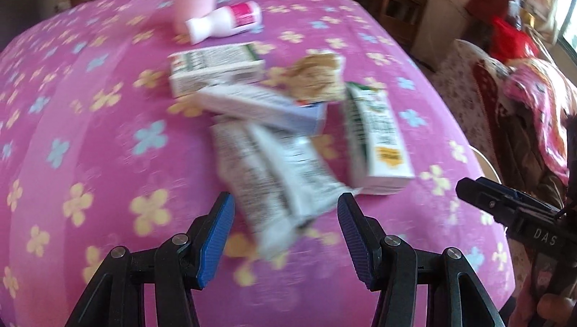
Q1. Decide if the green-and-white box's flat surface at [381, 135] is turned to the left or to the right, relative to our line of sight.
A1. to the right

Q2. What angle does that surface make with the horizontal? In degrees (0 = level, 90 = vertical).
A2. 1 deg

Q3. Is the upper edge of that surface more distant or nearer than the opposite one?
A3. more distant

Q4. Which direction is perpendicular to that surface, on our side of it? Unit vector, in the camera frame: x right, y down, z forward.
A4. (0.21, -0.51, -0.83)

